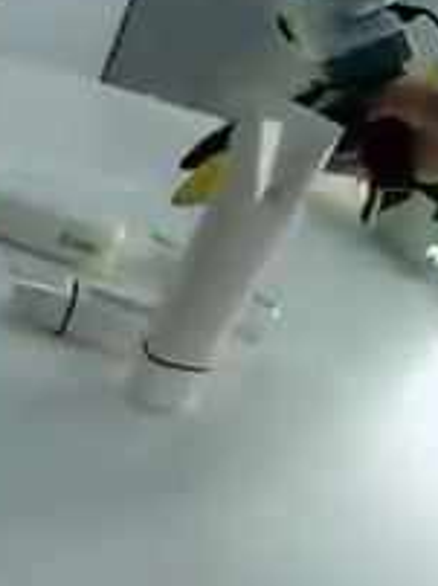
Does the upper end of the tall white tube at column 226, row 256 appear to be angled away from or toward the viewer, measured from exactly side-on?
toward

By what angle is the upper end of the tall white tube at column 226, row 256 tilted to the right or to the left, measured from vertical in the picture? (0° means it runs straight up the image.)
right by 27°

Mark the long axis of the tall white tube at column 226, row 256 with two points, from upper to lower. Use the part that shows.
column 299, row 104 and column 147, row 408

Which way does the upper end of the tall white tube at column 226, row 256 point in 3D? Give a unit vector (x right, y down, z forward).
(0.44, -0.82, -0.36)

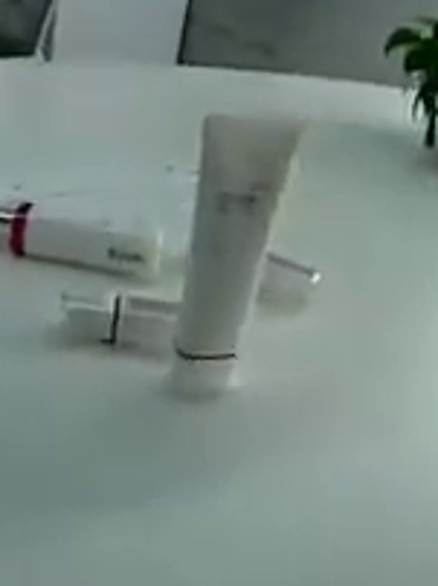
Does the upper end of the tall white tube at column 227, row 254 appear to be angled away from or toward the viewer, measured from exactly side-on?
toward

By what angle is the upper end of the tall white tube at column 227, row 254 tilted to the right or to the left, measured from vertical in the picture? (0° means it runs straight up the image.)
right by 12°

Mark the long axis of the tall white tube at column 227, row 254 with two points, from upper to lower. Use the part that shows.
column 257, row 112 and column 194, row 396

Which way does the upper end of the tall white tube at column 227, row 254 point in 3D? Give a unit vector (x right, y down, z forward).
(0.19, -0.85, -0.50)

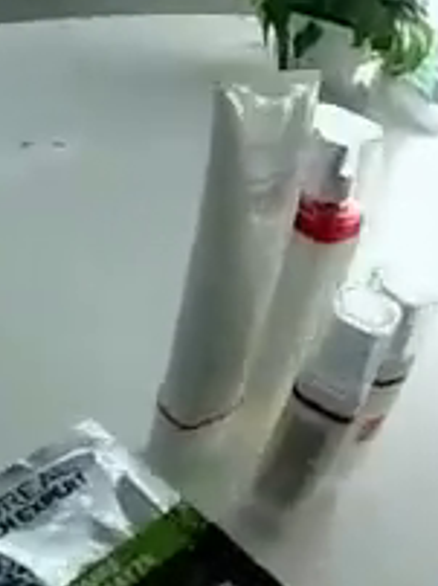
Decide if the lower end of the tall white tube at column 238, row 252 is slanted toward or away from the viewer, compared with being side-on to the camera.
away

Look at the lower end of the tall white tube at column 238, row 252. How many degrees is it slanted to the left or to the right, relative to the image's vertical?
left by 14°

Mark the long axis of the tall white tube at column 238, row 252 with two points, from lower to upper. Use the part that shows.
column 187, row 431 and column 274, row 71

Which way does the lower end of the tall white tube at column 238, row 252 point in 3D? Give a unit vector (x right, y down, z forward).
(-0.22, 0.84, 0.49)

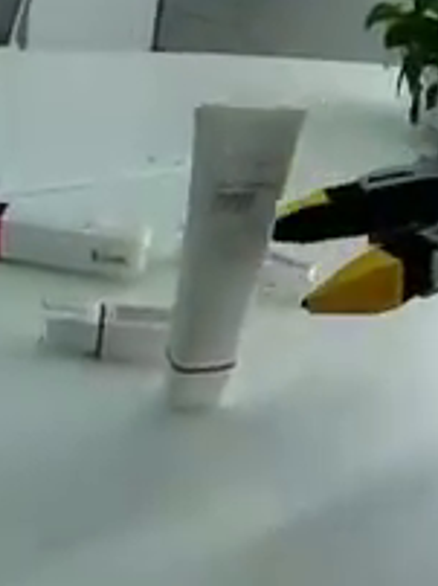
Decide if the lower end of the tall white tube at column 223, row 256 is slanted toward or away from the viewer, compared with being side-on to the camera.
away

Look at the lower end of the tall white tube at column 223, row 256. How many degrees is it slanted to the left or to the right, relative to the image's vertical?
left by 12°

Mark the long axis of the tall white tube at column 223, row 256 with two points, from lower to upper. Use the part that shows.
column 189, row 410 and column 252, row 100

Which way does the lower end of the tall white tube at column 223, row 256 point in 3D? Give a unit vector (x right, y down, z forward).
(-0.18, 0.84, 0.51)

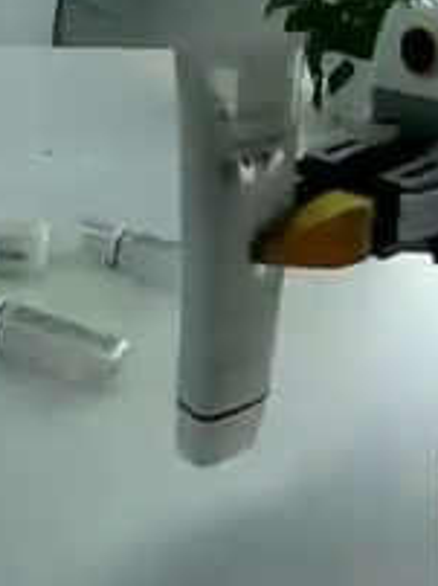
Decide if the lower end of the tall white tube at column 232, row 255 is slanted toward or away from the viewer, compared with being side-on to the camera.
away

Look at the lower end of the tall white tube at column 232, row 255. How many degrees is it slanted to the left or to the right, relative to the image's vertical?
left by 3°

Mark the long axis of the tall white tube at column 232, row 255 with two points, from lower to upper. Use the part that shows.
column 216, row 466 and column 235, row 43

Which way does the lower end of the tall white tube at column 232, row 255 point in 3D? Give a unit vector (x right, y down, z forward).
(-0.03, 0.87, 0.49)

